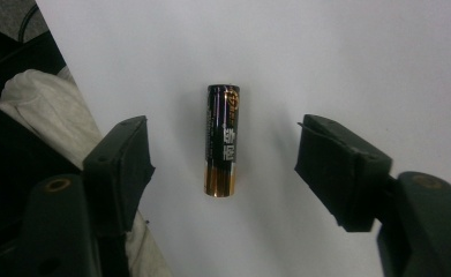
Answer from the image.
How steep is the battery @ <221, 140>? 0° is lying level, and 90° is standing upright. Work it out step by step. Ends: upper <223, 85>; lower <219, 196>
Axis, lower to upper (right, down, forward): (0.04, -0.99, -0.13)
Up: (-0.03, 0.14, -0.99)
Result: 1 degree.
